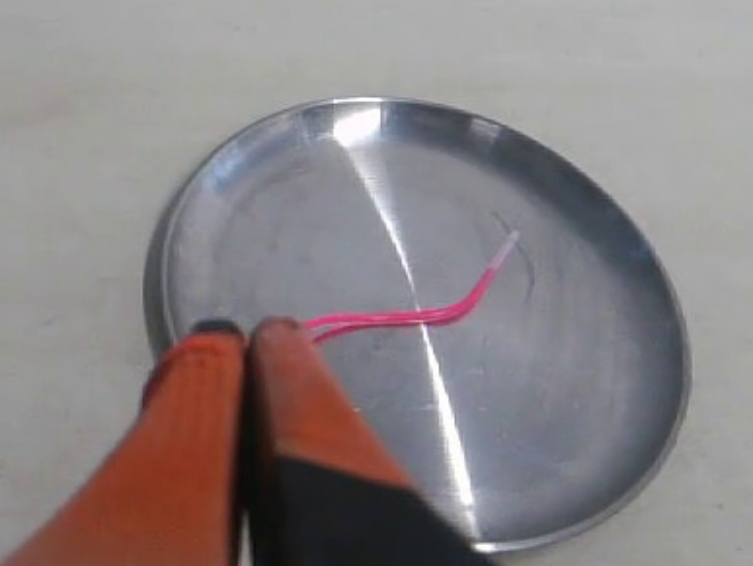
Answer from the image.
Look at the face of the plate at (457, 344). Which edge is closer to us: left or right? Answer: the left edge
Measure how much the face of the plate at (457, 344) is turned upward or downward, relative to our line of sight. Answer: 32 degrees upward
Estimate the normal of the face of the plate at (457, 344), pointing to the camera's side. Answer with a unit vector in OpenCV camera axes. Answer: x=0.20, y=-0.56, z=-0.80
